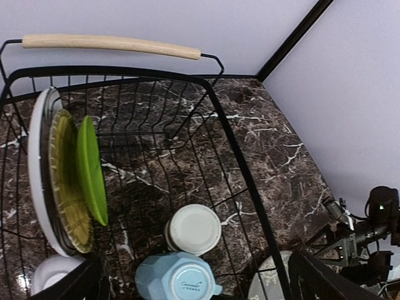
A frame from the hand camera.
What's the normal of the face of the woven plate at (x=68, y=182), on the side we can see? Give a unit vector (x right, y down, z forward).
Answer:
(0.93, -0.14, 0.34)
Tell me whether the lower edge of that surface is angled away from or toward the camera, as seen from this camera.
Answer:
Toward.
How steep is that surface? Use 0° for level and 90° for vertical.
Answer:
78 deg.
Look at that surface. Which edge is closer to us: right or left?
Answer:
Left.
